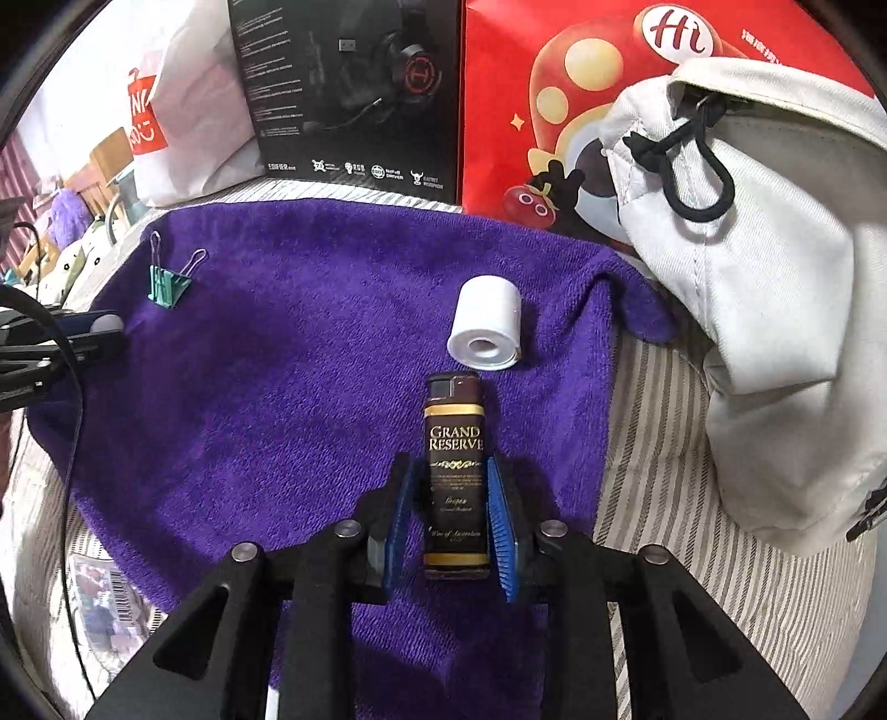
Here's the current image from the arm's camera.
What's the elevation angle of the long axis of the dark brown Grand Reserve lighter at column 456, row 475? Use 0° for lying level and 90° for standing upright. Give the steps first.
Ends: lower column 460, row 579; upper column 452, row 371
Axis, upper to lower (right, down, forward): [0.02, 0.85, -0.53]
Up: [-0.02, -0.54, -0.84]
Result: 1 degree.

